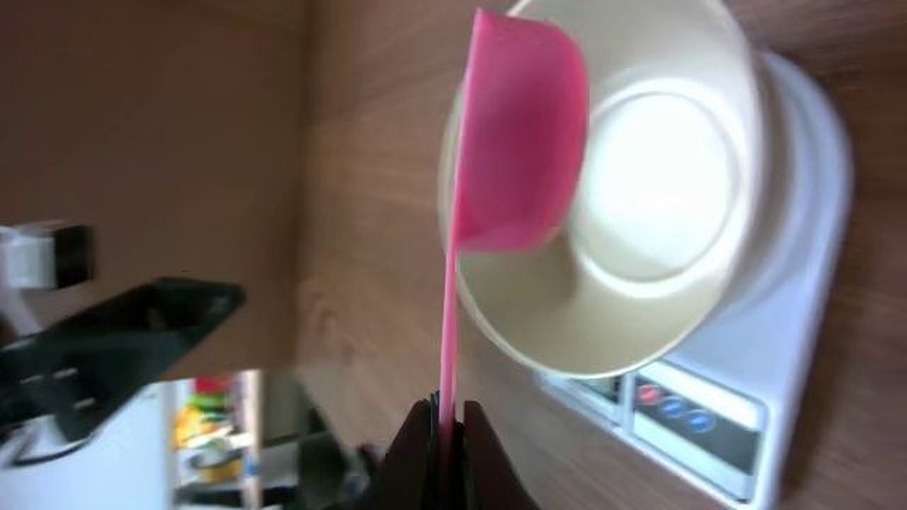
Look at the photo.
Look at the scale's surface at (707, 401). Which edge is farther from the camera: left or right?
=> the left edge
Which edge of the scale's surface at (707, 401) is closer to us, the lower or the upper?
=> the upper edge
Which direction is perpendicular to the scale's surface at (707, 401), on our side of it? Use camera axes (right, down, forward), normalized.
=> [-0.84, 0.12, -0.53]
